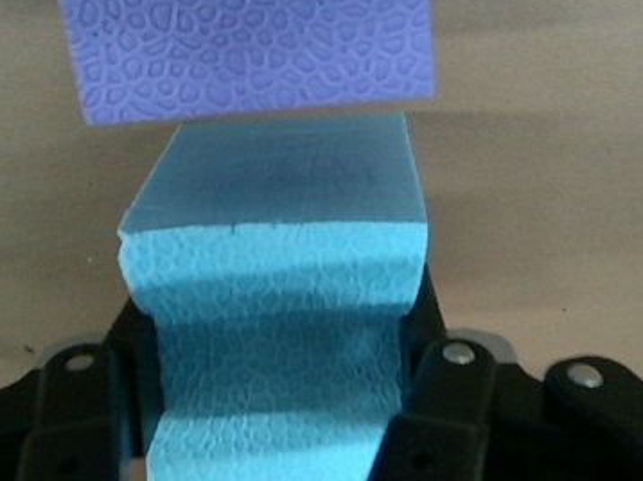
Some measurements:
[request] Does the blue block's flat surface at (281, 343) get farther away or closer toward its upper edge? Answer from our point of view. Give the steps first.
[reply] Normal (right, down, forward): [-0.01, 0.49, -0.87]
Result: Closer
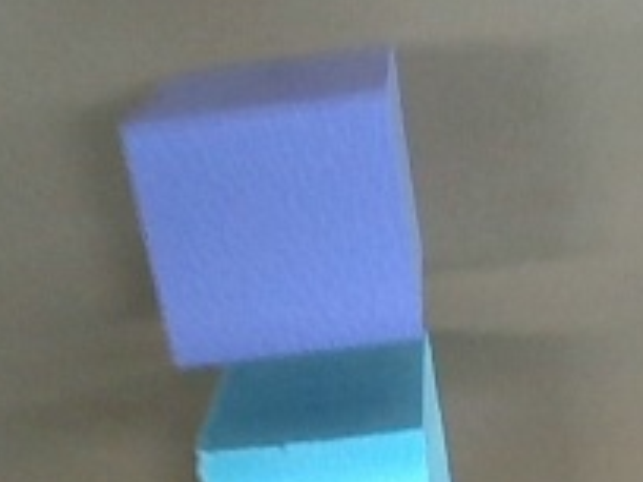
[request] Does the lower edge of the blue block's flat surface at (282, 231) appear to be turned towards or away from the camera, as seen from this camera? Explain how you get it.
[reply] Normal (right, down, forward): [-0.14, 0.39, -0.91]
Result: Away from the camera
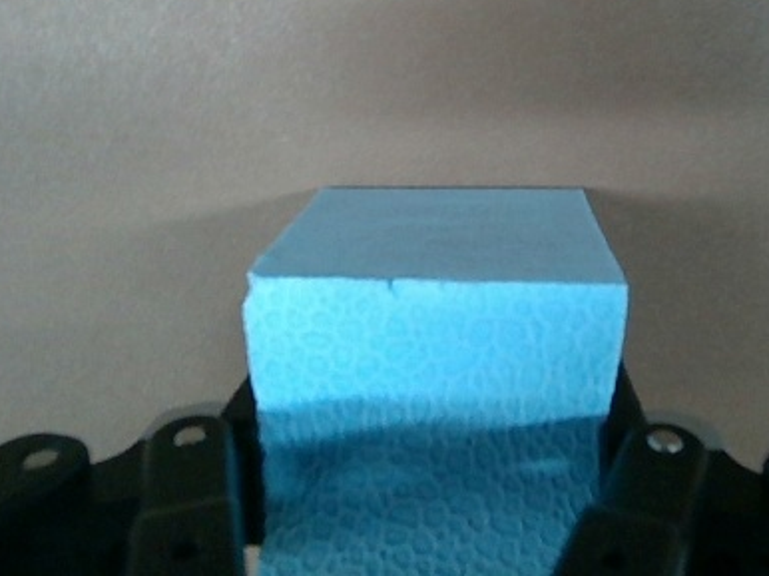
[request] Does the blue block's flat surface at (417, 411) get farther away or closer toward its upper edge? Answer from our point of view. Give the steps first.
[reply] Normal (right, down, forward): [-0.10, 0.36, -0.93]
Result: Closer
